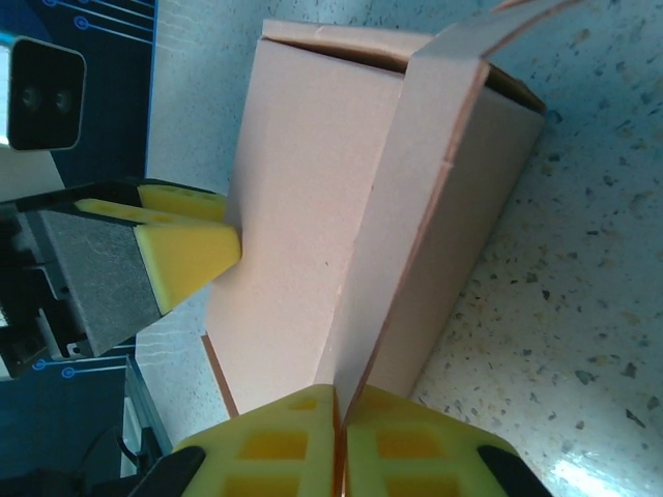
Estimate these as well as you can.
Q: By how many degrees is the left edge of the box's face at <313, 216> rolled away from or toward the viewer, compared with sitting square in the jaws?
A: 56° away
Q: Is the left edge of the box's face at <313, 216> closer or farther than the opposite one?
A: Farther
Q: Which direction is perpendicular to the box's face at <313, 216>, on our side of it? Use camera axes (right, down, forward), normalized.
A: x=-0.84, y=0.00, z=-0.55
